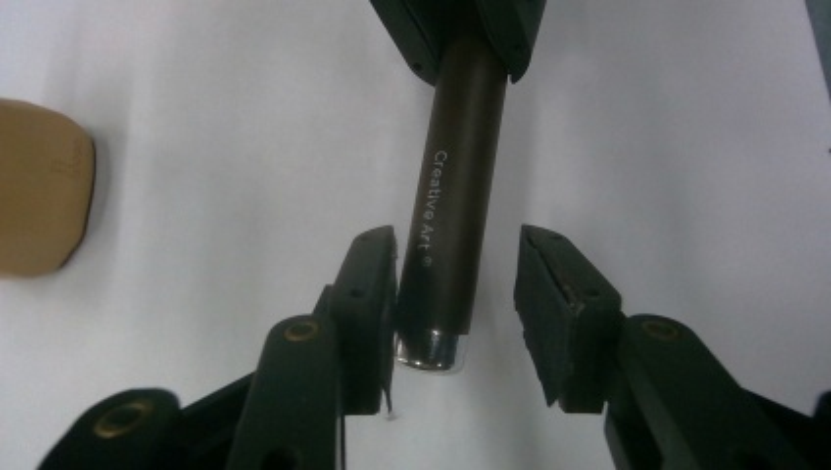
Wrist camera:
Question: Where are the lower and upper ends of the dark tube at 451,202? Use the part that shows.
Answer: 421,369 and 483,23

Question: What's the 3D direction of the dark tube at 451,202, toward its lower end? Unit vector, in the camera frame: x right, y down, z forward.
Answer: [-0.18, 0.97, -0.14]

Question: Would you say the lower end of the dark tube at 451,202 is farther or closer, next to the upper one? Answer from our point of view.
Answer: Closer

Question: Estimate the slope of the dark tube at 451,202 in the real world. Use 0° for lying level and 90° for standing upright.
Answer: 1°

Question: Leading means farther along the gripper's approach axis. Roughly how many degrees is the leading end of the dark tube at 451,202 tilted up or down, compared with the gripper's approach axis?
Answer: Up by 64°

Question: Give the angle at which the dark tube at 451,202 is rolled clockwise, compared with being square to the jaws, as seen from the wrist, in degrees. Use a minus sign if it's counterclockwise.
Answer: 12

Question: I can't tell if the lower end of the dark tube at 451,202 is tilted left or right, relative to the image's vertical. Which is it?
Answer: Left

